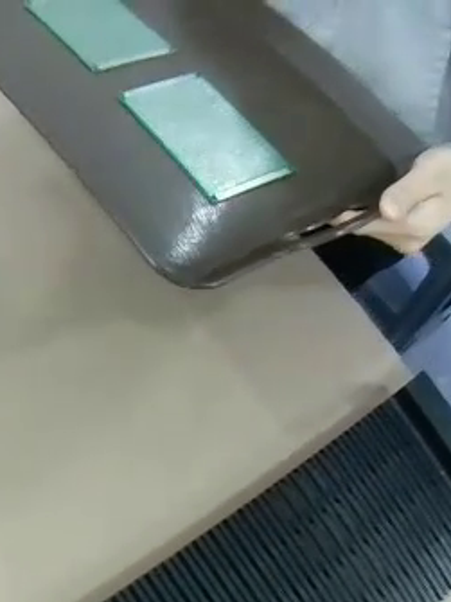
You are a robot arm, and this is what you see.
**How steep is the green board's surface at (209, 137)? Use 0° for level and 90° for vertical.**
2 degrees.

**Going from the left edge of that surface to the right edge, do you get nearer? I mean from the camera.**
Nope.

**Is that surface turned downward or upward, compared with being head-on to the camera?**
Up.

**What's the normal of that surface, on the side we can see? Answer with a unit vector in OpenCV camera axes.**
x=0.28, y=-0.50, z=-0.82

